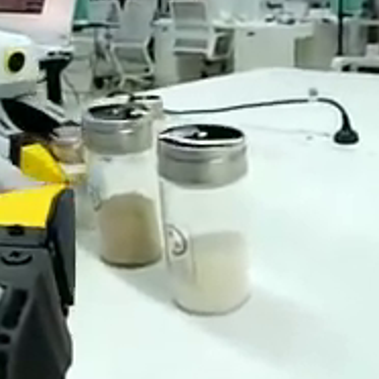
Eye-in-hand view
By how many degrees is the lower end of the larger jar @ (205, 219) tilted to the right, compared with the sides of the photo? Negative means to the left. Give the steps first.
Ends: lower (210, 313); upper (203, 125)
Result: 2
